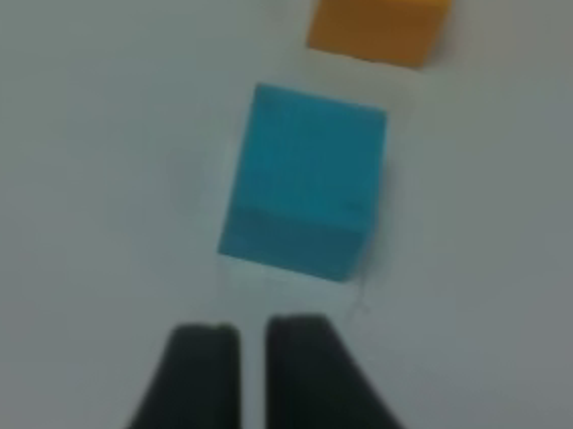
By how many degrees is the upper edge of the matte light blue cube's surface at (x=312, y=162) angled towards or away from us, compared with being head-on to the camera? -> Away from us by 23°
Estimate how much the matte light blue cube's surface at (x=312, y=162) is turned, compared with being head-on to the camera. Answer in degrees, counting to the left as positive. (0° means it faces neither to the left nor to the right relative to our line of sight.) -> -12
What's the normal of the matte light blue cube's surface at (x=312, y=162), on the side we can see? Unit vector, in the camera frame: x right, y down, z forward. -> (0.18, -0.34, -0.92)
